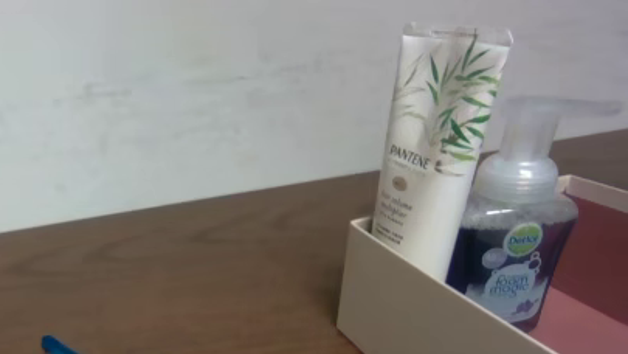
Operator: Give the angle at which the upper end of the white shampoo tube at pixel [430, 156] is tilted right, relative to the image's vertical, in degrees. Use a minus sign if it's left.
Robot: 12
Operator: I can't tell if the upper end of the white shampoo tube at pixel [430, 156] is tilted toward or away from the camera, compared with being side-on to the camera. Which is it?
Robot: Toward.
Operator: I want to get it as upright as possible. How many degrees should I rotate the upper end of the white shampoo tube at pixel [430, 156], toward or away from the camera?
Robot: Turn it 5 deg toward the camera.
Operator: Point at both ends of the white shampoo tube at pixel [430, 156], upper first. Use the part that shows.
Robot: [458, 21] and [405, 274]
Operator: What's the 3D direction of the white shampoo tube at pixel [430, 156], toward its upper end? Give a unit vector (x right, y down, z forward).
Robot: x=0.07, y=-0.96, z=-0.27
